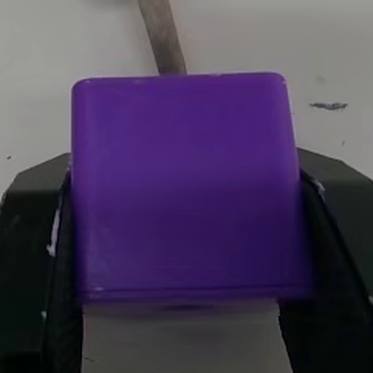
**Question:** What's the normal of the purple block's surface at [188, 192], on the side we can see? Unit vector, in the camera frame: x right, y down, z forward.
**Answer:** x=0.04, y=-0.26, z=-0.96

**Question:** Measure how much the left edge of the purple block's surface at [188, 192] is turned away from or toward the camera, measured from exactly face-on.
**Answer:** toward by 3°

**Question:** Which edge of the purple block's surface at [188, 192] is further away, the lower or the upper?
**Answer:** upper

